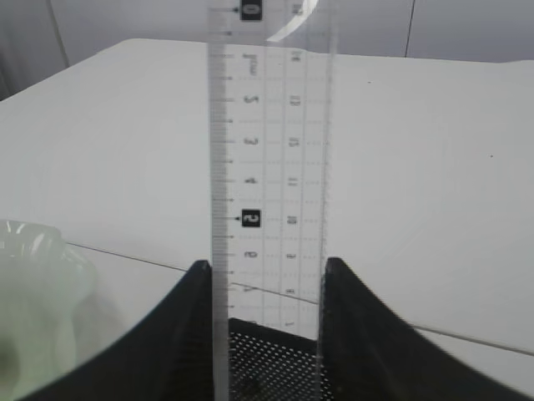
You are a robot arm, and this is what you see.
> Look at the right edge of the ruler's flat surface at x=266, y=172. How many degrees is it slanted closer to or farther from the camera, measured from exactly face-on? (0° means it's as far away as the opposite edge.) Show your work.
Normal (right, down, forward): x=0.00, y=0.29, z=-0.96
Result: 0 degrees.
